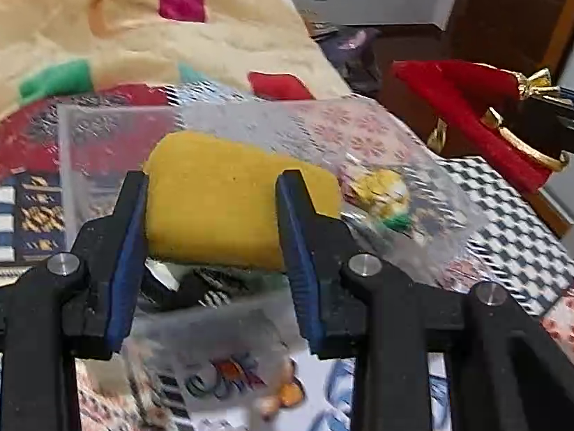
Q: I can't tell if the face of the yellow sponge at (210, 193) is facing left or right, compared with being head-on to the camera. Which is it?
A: Right
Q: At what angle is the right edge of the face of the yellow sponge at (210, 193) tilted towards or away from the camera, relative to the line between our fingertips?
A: Away by 11 degrees
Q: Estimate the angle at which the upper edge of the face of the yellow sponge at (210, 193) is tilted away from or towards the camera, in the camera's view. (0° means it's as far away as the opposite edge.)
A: Away by 26 degrees
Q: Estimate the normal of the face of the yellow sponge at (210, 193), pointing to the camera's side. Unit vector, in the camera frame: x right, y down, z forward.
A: (0.33, -0.39, -0.86)
